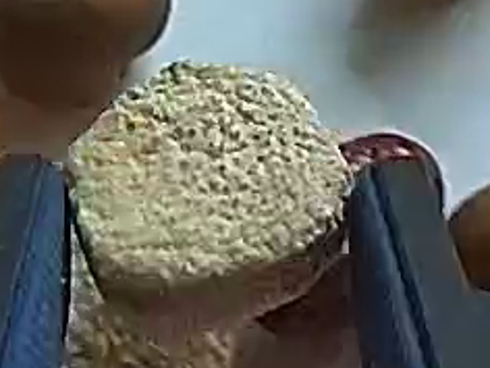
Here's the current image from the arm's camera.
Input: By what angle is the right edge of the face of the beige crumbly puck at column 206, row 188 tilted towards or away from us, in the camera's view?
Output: Towards by 1°
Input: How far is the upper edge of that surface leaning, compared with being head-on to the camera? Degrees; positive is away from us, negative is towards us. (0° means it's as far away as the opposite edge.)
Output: 28
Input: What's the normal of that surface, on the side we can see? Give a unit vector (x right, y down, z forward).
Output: [0.01, -0.48, -0.88]
